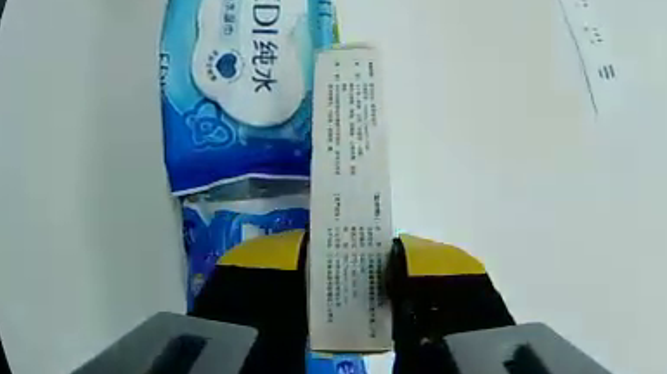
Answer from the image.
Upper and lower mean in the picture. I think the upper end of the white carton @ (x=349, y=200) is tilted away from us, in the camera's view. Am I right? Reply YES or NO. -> YES
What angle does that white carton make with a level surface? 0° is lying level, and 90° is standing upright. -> 17 degrees
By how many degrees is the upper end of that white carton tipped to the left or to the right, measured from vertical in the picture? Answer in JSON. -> {"direction": "right", "degrees": 1}
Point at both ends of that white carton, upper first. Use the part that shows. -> (x=352, y=45) and (x=345, y=352)
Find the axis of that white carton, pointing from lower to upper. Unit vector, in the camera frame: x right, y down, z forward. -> x=0.04, y=-0.94, z=0.34
